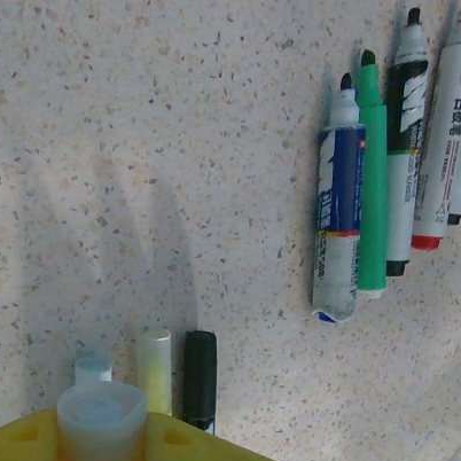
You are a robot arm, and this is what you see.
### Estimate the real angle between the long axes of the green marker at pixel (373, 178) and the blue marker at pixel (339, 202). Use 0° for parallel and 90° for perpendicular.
7 degrees

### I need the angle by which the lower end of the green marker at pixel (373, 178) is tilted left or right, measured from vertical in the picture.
0 degrees

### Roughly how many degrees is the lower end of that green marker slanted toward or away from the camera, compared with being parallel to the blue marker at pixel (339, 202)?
away from the camera by 6 degrees

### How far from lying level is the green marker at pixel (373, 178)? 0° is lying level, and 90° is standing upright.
1 degree

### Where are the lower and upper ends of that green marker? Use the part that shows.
(374, 297) and (372, 49)

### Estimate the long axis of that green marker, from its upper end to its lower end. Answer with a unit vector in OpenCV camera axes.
x=0.09, y=0.98, z=0.16

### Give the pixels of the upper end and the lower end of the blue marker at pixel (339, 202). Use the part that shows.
(346, 73) and (332, 321)

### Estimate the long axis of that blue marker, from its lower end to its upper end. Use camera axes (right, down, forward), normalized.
x=0.01, y=-1.00, z=-0.07

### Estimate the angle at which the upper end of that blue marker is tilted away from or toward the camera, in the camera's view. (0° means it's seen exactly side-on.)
toward the camera by 1 degree

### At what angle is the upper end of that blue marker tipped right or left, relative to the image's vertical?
right by 3 degrees

